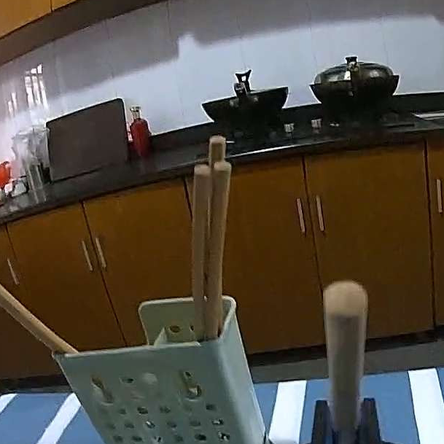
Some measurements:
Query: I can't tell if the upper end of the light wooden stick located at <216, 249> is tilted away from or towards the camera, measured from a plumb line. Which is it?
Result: towards
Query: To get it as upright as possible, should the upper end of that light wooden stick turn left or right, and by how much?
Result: turn it 13° left
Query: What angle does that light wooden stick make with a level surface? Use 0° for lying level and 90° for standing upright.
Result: 62°
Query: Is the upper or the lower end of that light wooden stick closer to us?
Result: upper
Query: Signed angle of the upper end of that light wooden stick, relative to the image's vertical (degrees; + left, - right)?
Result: -3
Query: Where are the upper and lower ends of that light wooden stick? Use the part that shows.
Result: <223, 160> and <212, 338>
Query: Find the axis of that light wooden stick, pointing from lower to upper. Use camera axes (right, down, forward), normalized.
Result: (0.06, -0.79, -0.61)
